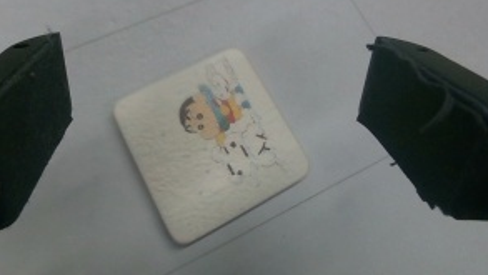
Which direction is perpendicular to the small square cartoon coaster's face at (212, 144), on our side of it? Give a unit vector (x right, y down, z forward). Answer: [0.21, -0.18, -0.96]
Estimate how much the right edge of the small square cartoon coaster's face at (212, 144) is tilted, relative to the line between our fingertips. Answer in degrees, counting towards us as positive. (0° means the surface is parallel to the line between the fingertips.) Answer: -4
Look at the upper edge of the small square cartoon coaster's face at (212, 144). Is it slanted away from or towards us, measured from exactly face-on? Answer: away from us
